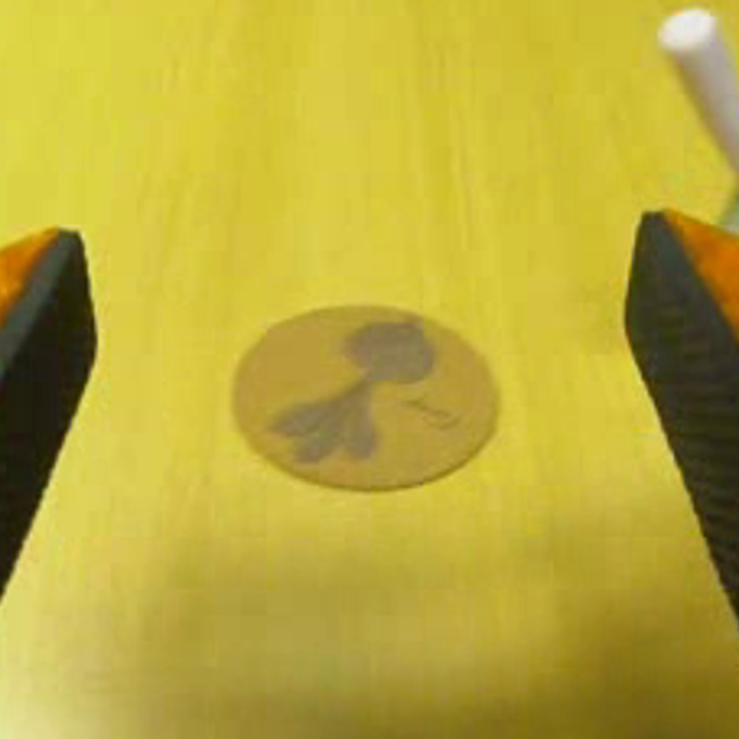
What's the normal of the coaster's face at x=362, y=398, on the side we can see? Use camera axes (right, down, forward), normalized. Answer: x=0.00, y=-0.52, z=-0.85
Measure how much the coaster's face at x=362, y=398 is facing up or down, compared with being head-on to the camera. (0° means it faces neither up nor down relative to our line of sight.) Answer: up by 30°
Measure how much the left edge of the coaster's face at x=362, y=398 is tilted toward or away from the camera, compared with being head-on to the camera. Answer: 0°
